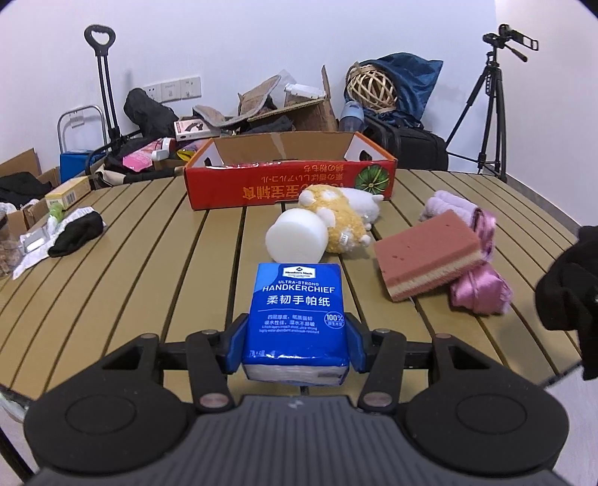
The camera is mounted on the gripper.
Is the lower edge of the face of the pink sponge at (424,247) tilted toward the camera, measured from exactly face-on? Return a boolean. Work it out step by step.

Normal (right, down, forward): [-0.47, -0.77, -0.44]
Result: True

